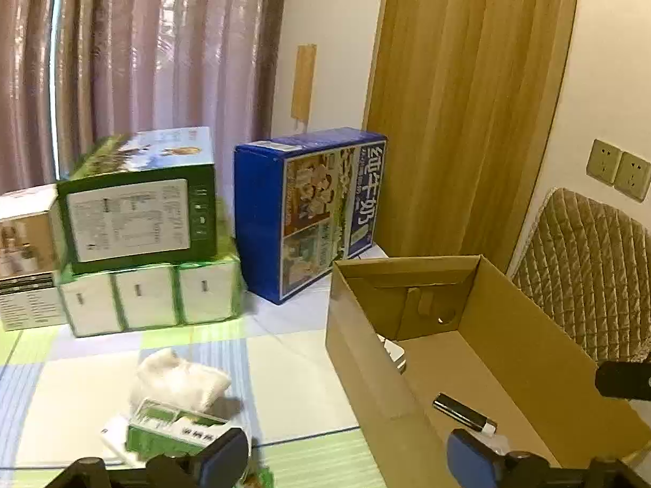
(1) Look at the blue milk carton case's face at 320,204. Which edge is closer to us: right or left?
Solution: the left edge
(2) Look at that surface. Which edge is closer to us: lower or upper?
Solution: the upper edge
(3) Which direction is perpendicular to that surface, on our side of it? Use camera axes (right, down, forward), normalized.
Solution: (0.81, 0.30, -0.51)
